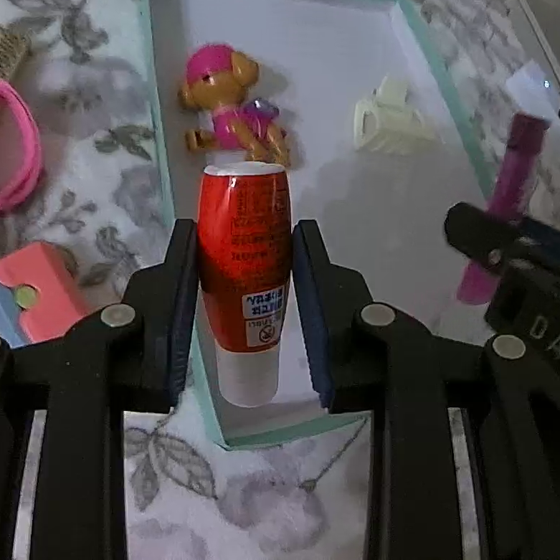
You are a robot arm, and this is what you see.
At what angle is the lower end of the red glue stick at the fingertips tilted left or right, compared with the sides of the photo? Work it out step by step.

Ends: lower (x=246, y=406); upper (x=245, y=161)
Result: 0°.

